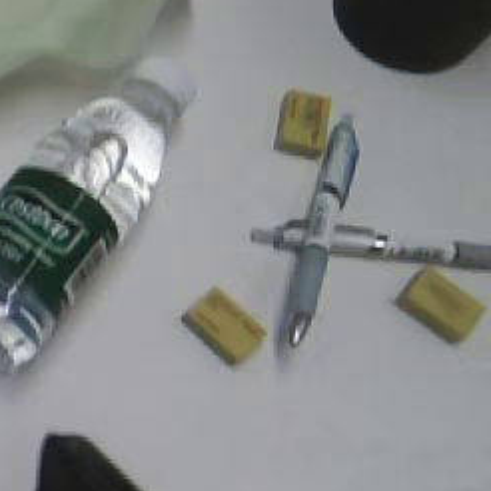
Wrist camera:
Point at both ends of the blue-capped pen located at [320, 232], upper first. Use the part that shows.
[350, 116] and [291, 346]

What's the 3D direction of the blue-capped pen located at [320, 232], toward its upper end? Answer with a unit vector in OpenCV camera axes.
[0.21, -0.76, 0.62]

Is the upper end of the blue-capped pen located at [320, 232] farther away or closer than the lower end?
Farther away

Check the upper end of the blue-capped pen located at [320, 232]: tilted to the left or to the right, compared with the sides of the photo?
To the right

